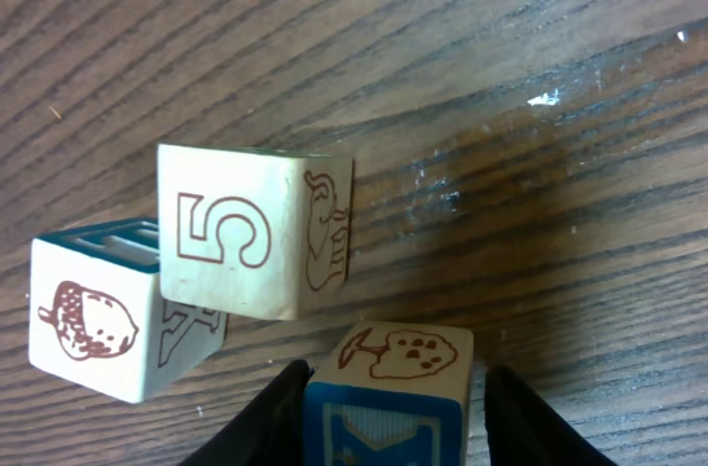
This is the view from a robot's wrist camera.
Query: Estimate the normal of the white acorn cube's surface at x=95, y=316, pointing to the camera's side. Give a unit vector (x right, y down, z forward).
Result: x=-0.32, y=0.17, z=-0.93
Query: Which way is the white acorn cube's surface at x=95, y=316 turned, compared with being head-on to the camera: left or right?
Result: left
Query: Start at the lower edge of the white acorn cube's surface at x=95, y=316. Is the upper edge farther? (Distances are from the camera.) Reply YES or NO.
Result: NO
